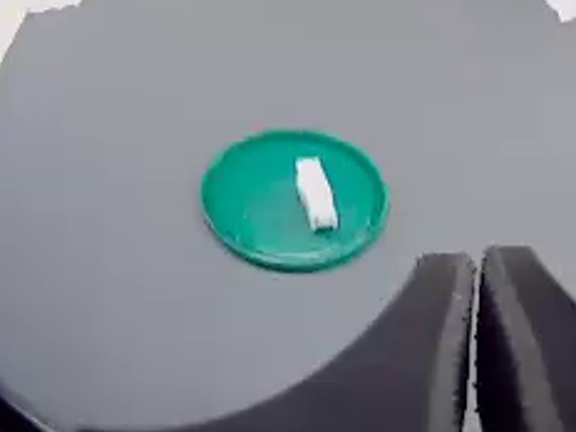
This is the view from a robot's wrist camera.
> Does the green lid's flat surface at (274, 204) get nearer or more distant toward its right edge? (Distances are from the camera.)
Nearer.
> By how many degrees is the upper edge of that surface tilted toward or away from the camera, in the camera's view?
37° away.
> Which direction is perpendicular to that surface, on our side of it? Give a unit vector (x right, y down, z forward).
[-0.15, -0.58, -0.80]
